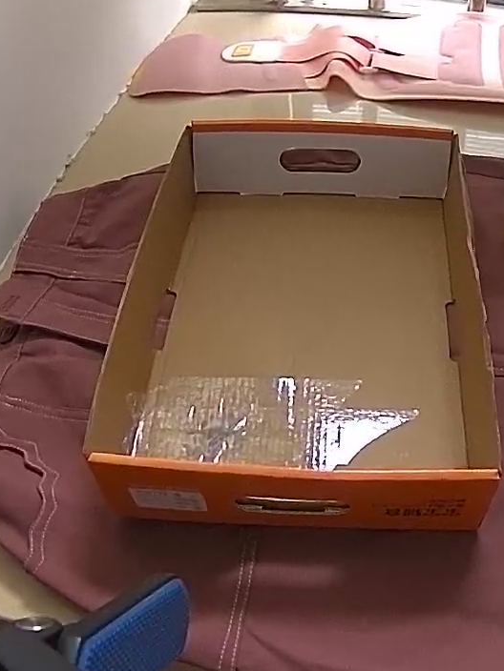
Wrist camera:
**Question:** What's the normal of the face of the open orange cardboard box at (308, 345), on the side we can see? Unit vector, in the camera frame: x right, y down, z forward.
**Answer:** x=-0.07, y=-0.65, z=-0.75

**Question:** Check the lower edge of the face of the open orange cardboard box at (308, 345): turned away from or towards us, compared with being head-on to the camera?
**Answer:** towards us

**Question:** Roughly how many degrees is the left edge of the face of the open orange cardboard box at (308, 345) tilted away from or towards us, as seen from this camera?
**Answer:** away from us by 1°

